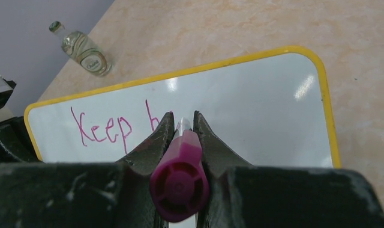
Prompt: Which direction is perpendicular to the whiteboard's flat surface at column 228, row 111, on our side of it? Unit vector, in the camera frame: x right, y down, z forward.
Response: x=-0.37, y=0.23, z=-0.90

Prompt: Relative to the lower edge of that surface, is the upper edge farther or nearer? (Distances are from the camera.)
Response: nearer

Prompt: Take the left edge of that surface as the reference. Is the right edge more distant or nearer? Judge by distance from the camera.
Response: nearer

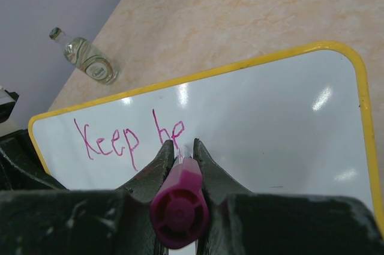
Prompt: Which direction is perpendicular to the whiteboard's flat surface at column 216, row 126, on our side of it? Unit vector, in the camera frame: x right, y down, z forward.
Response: x=-0.37, y=0.34, z=-0.86

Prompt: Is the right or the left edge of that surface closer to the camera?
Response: the right edge

